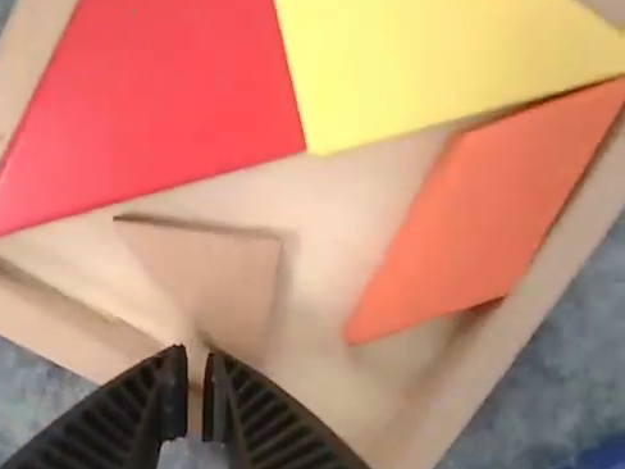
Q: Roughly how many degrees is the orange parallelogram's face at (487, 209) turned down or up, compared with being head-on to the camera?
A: down by 9 degrees
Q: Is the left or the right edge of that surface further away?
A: the right edge
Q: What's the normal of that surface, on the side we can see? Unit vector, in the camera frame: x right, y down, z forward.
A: (0.19, 0.18, -0.97)
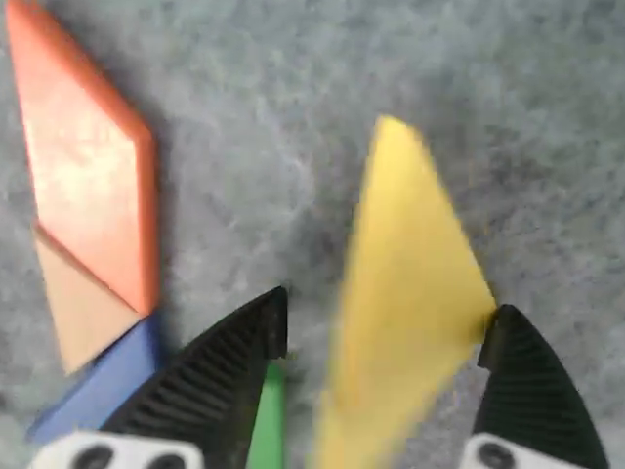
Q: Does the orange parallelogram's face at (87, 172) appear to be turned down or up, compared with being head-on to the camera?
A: down
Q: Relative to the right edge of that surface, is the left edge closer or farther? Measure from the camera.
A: farther
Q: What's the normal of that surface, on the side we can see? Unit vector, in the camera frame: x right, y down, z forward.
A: (-0.12, 0.45, -0.88)
